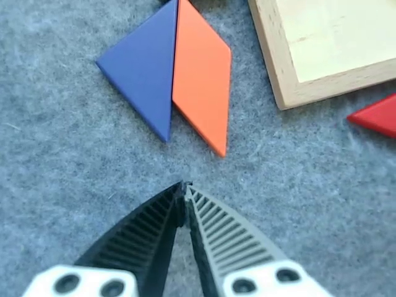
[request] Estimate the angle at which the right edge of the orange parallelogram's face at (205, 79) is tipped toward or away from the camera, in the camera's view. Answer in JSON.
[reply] {"direction": "away", "degrees": 7}
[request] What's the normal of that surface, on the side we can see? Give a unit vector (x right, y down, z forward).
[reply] (0.10, -0.04, -0.99)
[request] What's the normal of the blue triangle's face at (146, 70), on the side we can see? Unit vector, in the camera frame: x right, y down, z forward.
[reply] (0.08, -0.04, -1.00)
